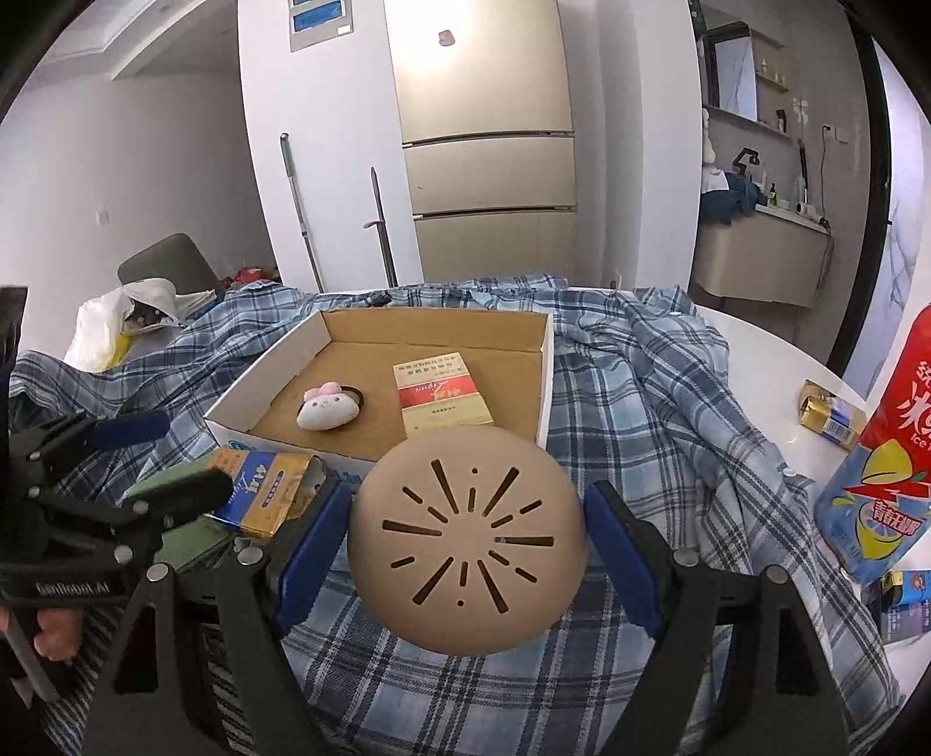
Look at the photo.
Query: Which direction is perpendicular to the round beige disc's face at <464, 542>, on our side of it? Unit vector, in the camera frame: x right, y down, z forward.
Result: (0.00, -0.52, -0.85)
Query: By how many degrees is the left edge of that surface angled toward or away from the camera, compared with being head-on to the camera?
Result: 0°
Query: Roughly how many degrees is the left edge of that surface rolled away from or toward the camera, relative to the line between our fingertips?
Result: 1° away
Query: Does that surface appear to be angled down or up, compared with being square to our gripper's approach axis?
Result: up
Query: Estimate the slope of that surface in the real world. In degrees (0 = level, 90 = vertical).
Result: 23°
